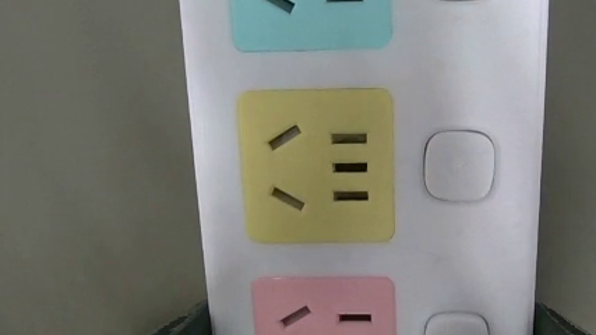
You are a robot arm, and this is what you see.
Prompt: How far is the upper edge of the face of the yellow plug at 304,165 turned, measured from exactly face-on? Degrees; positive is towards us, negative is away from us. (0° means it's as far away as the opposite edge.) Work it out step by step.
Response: Normal (right, down, forward): (-0.21, 0.09, -0.97)
Result: 5

